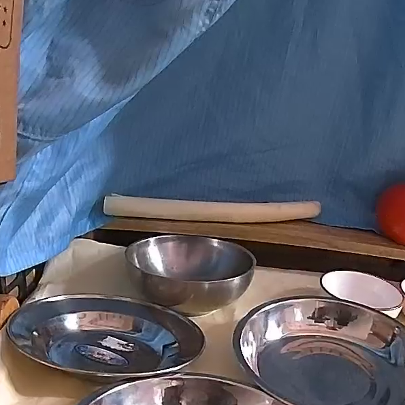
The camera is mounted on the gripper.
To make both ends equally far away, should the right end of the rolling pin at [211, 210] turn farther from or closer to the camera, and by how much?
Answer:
Turn it closer to the camera by 7 degrees.
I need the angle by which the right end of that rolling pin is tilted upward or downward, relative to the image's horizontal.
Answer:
Down by 2 degrees.
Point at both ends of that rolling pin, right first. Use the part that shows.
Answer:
[319, 216] and [103, 210]
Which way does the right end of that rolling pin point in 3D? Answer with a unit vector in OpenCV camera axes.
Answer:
[1.00, 0.03, 0.09]
